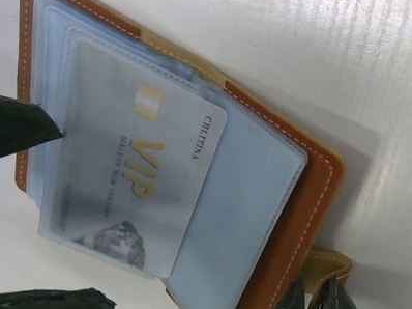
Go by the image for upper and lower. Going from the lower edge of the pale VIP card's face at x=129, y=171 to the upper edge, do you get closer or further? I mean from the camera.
Closer.
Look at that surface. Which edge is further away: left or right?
Left.
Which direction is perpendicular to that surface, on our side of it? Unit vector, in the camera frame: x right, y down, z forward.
(-0.33, 0.33, -0.88)
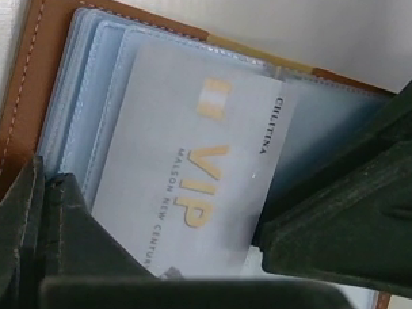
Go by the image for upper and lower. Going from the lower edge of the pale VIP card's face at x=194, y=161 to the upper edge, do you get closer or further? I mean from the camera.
Closer.
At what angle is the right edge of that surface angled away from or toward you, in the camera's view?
Away by 23 deg.
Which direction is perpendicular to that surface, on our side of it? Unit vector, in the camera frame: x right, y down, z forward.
(0.40, 0.24, -0.89)
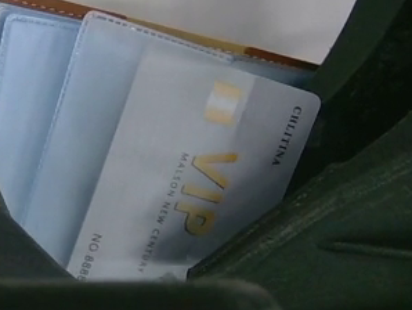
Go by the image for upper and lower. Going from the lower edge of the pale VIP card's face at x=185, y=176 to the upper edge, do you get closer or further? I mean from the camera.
Closer.
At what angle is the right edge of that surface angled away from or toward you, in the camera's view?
Away by 18 deg.
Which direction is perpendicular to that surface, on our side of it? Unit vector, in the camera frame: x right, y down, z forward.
(0.33, 0.20, -0.92)
